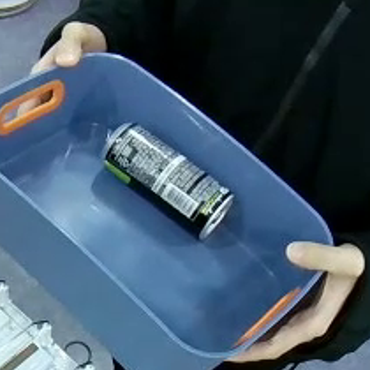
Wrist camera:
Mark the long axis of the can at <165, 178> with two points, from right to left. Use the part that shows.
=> <221, 220> and <108, 137>
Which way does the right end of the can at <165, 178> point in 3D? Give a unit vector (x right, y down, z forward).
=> (0.79, 0.59, -0.15)
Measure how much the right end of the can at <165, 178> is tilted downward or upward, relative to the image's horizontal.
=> down by 37°
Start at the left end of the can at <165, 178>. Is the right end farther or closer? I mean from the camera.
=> closer
